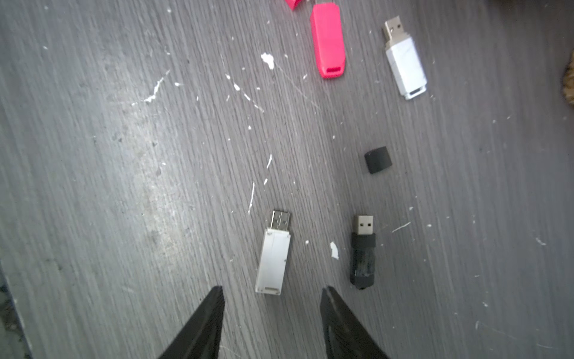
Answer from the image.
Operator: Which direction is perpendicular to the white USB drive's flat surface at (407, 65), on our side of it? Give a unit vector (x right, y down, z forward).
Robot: x=0.13, y=0.08, z=-0.99
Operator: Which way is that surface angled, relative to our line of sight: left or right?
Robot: Right.
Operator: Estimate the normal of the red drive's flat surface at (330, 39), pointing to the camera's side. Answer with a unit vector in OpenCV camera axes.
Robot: x=0.17, y=0.04, z=-0.99
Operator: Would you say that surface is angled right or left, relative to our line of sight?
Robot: Right.
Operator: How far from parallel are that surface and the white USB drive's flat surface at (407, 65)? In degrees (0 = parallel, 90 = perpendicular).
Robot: 3 deg.
